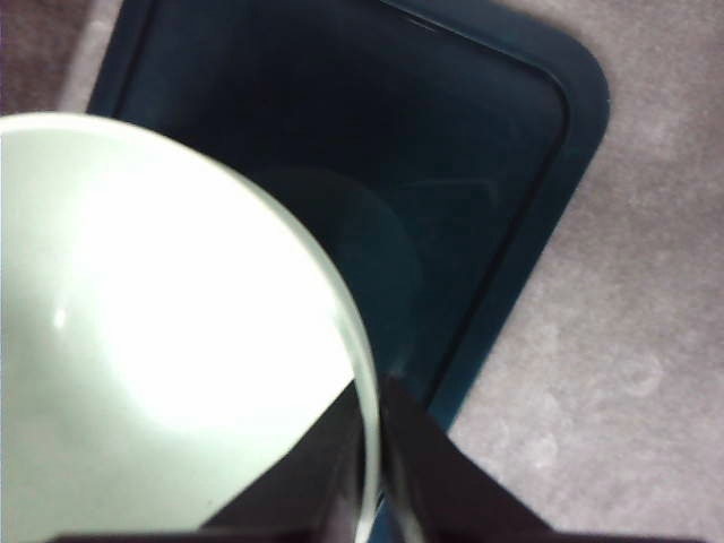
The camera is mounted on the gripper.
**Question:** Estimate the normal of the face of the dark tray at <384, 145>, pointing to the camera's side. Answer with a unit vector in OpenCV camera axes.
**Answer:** x=-0.17, y=0.13, z=-0.98

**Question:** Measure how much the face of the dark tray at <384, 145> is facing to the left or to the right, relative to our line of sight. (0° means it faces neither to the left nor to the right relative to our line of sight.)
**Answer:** 7 degrees left

